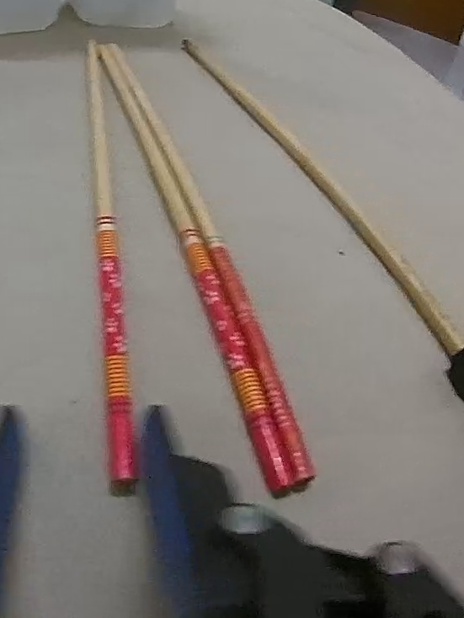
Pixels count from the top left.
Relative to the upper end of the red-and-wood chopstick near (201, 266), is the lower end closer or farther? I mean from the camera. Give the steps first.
Ends: lower (282, 493); upper (102, 46)
Axis, upper to lower (right, down, forward): [0.32, 0.78, -0.53]
Result: closer

